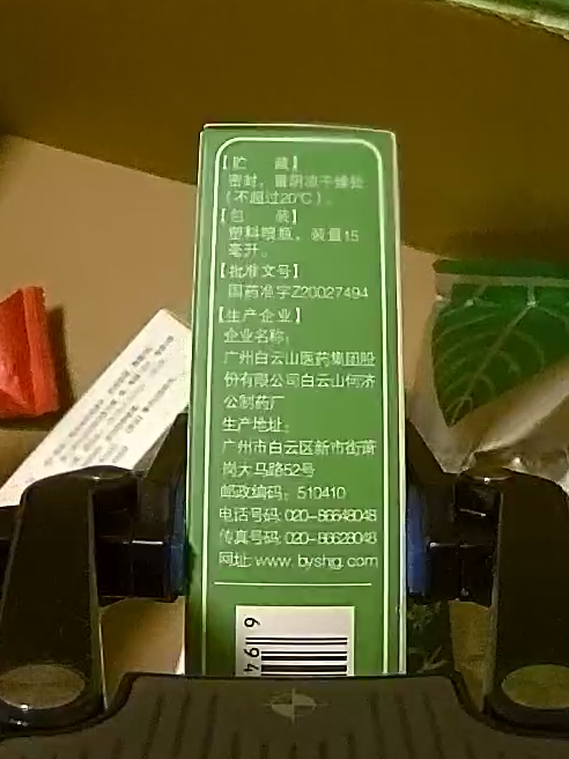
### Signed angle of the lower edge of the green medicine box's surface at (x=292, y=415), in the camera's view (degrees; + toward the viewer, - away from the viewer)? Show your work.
Normal (right, down, forward): (-0.01, -0.16, -0.99)
Result: 7

